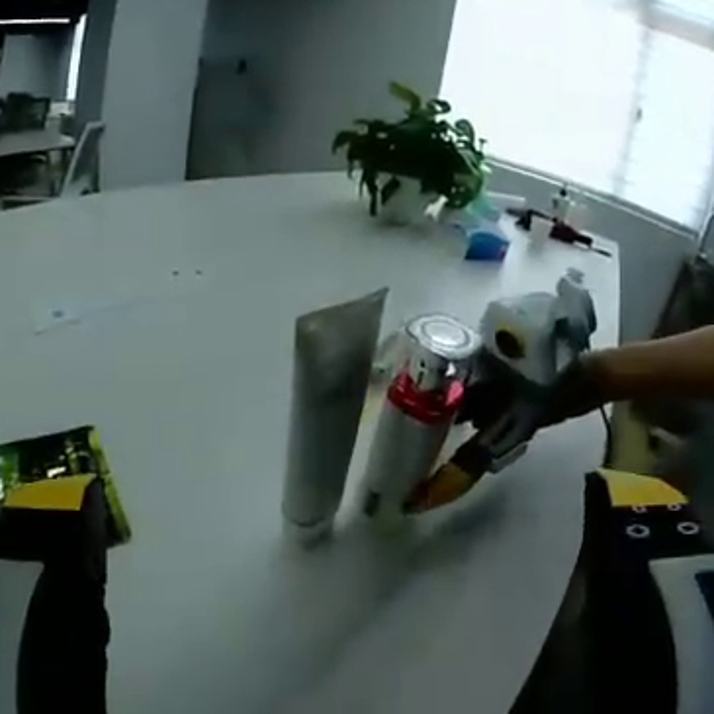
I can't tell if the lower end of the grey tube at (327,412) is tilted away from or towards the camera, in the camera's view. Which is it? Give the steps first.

Ends: lower (303,540); upper (351,282)
Axis, upper to lower (right, down, forward): x=-0.18, y=0.84, z=0.52
Result: Away

